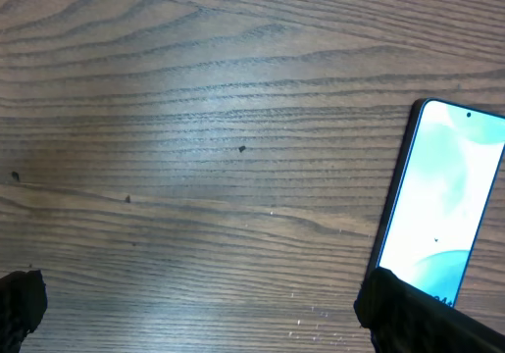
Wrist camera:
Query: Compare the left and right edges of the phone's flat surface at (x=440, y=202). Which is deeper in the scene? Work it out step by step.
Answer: Normal (right, down, forward): x=0.29, y=0.14, z=-0.95
Result: the right edge
